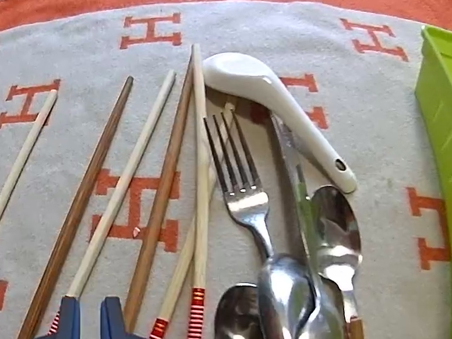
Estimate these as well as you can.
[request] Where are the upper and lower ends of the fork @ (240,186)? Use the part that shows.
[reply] (208,117) and (268,258)
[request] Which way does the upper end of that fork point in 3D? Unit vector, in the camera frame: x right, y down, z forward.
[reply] x=-0.36, y=-0.81, z=0.46
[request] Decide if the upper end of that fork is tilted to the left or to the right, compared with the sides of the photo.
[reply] Left
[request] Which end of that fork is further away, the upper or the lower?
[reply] Upper
